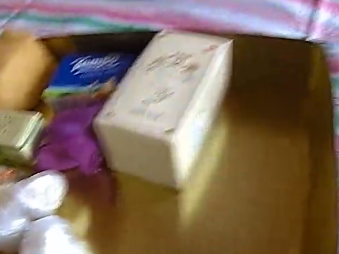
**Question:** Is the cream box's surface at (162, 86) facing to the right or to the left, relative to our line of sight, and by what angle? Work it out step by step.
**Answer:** Normal (right, down, forward): (-0.09, -0.65, -0.76)
Result: Left by 9 deg

